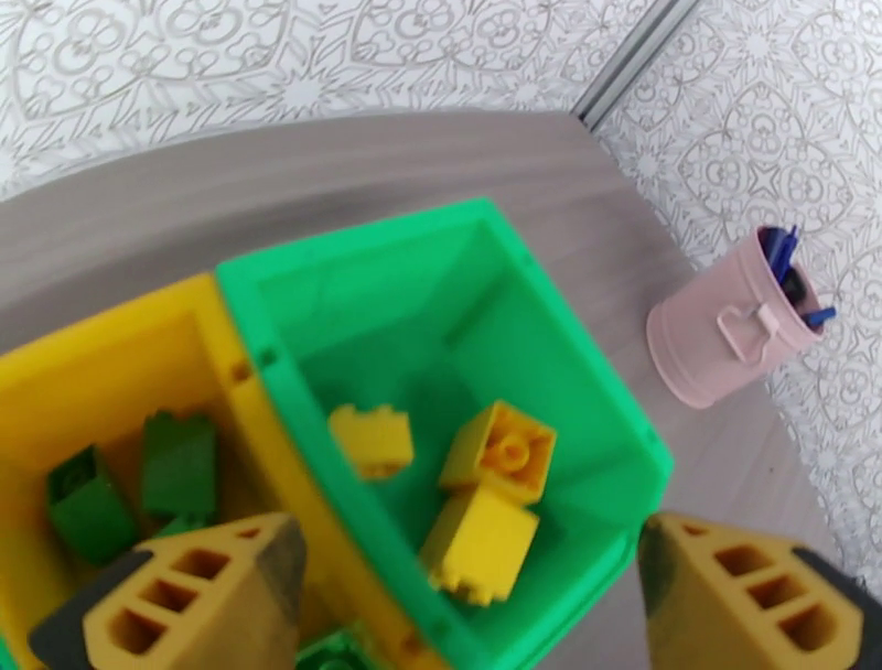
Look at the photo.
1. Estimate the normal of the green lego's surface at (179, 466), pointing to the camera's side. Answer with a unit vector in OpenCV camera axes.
[0.37, -0.50, -0.78]
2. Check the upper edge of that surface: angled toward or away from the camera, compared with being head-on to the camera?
Away.
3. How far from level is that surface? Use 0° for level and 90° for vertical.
3°.
